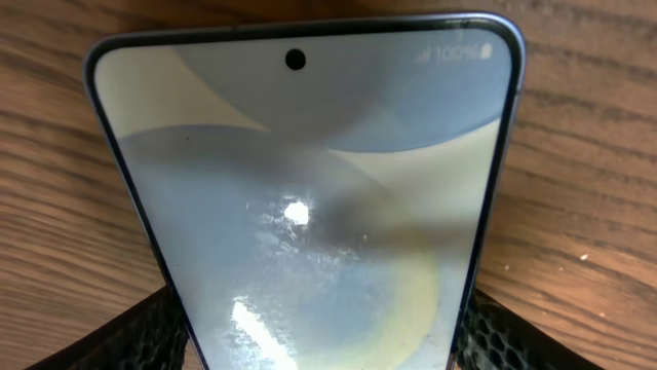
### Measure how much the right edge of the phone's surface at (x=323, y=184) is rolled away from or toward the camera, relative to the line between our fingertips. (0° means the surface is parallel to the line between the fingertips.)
0°

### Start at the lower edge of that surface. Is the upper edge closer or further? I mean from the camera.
Closer

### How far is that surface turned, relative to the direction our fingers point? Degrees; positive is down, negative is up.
3

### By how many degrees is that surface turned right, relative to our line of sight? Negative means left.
-2

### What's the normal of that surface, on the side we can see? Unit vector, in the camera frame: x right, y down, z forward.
x=-0.01, y=0.48, z=-0.87

